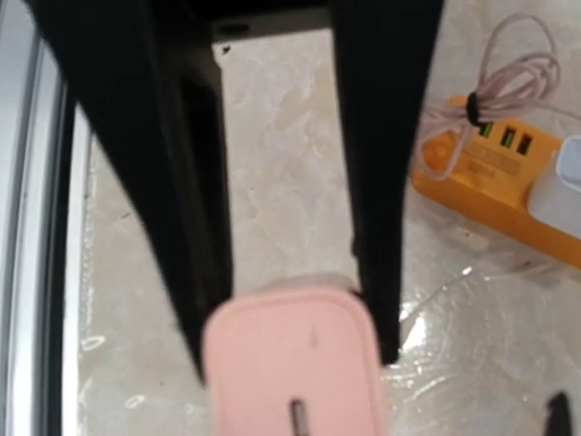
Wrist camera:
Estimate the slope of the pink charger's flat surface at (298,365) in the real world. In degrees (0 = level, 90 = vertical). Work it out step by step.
Normal (right, down, forward): (-0.09, -0.16, -0.98)
Up: (0.03, -0.35, -0.94)
Result: 13°.

